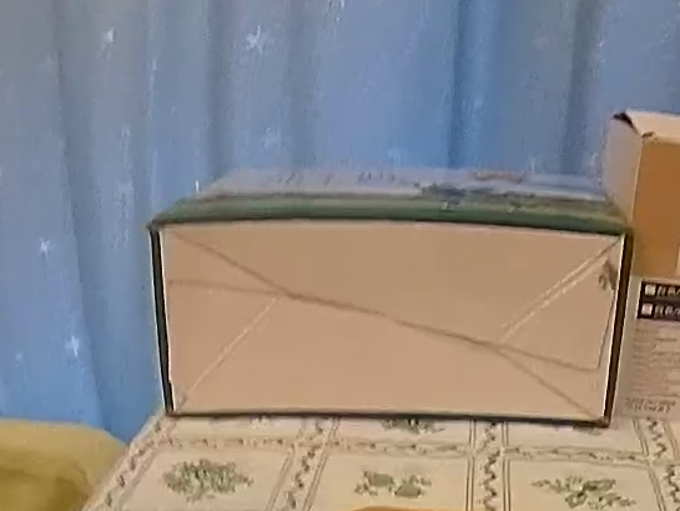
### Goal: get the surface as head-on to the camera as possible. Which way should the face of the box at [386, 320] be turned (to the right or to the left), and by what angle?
Turn it 5 degrees right

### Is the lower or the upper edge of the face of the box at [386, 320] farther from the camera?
Lower

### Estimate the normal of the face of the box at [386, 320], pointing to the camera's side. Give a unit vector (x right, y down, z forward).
[-0.12, 0.20, -0.97]

